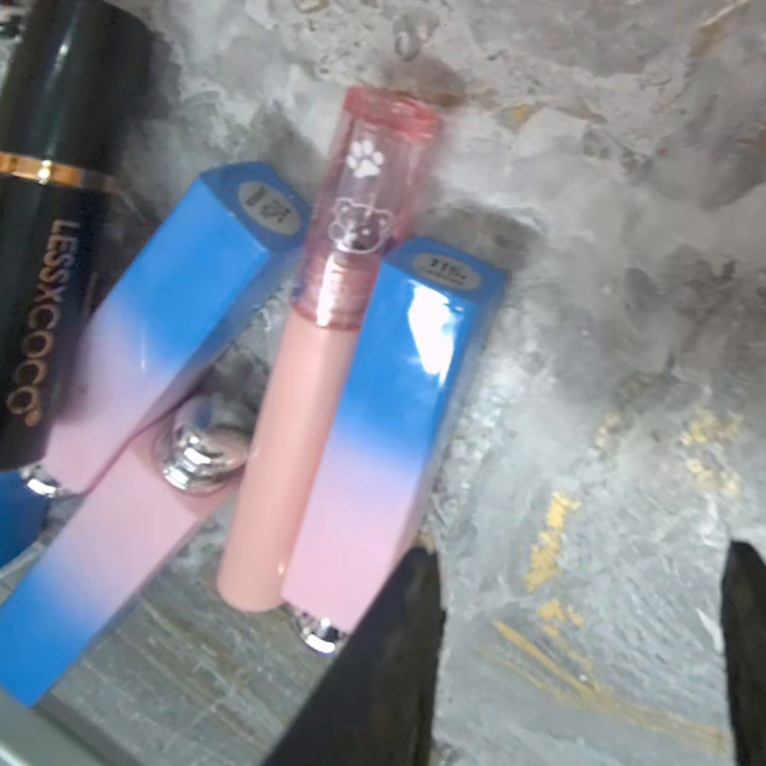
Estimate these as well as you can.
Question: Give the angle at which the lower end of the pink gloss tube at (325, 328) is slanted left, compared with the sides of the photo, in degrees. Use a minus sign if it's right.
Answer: 18

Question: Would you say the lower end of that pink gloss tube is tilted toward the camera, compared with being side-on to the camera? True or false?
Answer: False

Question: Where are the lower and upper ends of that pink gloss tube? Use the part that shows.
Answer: (232, 609) and (402, 95)

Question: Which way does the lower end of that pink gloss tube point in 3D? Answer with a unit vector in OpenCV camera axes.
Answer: x=-0.28, y=0.84, z=0.46

